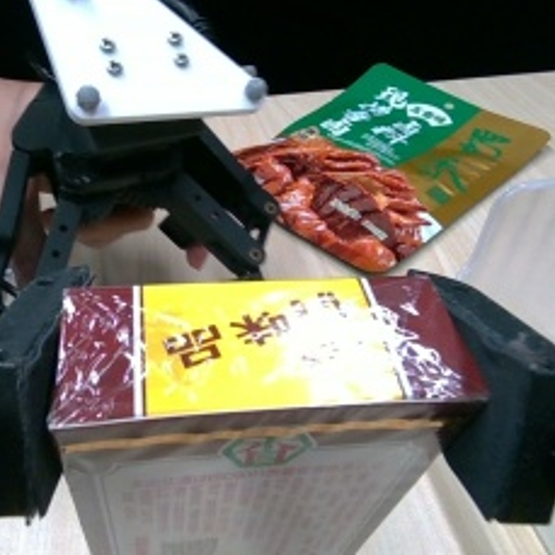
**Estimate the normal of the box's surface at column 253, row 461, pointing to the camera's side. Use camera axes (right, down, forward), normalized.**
[0.22, 0.70, -0.68]

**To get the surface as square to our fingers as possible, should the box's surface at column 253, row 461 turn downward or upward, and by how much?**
Turn it 25 degrees upward

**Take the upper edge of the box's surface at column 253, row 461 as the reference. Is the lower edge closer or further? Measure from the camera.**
Further

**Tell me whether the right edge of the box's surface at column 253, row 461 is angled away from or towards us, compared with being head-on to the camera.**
Away from us

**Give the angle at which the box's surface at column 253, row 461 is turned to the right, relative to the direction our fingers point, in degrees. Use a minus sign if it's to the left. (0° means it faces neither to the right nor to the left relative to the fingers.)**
7

